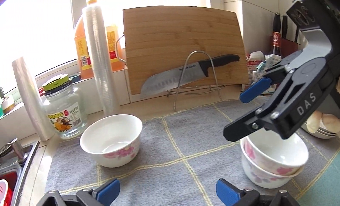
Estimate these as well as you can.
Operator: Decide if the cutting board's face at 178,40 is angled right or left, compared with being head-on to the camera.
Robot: Right
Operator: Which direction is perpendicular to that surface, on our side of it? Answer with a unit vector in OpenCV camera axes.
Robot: x=0.20, y=0.03, z=-0.98
